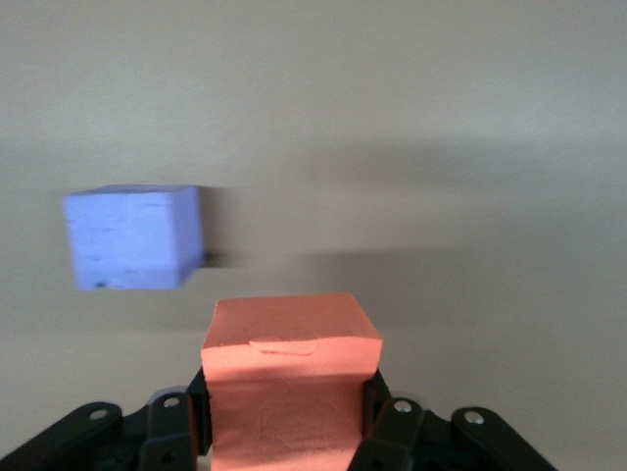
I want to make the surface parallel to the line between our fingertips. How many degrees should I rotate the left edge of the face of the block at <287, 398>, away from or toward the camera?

Turn it away from the camera by 8 deg.

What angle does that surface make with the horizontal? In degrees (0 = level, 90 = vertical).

6 deg.

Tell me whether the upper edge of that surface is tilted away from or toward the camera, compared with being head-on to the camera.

Toward the camera.

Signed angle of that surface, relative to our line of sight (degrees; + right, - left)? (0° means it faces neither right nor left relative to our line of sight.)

5

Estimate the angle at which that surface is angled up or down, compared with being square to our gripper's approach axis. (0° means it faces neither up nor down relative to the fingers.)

Down by 6 deg.

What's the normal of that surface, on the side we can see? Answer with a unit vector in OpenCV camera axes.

(0.12, 0.17, -0.98)

